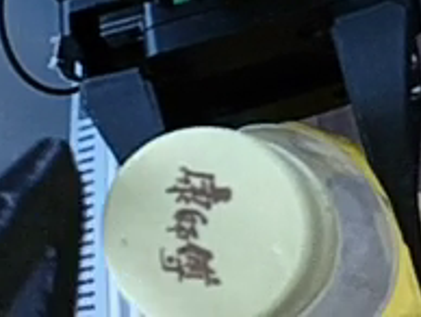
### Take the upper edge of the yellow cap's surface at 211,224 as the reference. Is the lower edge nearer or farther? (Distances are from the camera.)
nearer

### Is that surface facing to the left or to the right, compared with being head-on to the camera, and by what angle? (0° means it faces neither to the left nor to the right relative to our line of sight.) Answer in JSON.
{"direction": "left", "degrees": 23}

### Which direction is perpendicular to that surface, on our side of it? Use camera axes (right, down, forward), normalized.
x=-0.38, y=-0.27, z=-0.88

